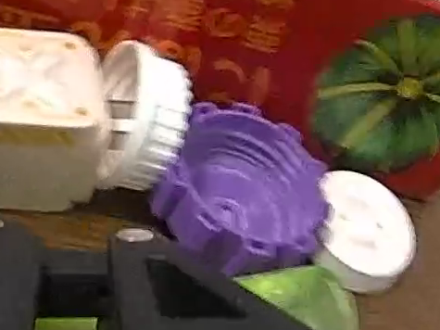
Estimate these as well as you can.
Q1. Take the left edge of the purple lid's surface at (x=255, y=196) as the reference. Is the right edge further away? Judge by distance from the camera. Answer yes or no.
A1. yes

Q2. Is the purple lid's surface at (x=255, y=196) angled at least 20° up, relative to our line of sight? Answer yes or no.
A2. yes

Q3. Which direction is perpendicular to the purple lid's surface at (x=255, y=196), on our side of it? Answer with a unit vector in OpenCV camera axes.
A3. [0.29, -0.65, -0.70]

